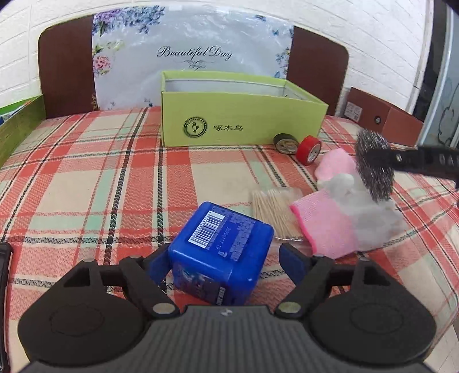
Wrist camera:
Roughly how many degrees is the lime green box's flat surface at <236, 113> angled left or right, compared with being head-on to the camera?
18 degrees right
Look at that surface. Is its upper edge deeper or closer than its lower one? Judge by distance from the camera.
closer
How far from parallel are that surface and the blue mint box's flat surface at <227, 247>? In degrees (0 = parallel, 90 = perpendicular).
89 degrees
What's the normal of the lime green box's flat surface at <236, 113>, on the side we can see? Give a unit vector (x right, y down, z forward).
(0.26, 0.66, -0.70)
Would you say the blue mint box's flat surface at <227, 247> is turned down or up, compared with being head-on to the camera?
up
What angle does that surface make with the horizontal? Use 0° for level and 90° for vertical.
2 degrees
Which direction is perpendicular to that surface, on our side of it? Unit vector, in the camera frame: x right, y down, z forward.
(0.11, -0.76, -0.64)
